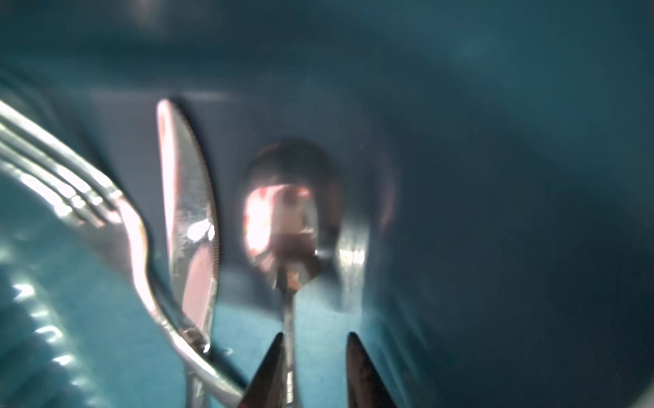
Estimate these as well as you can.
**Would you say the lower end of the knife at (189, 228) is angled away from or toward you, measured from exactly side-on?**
away

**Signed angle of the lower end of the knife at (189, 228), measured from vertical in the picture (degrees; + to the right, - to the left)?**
6

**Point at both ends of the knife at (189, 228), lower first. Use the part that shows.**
(203, 357) and (176, 100)

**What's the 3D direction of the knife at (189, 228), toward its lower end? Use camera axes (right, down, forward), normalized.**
x=-0.13, y=0.93, z=0.34

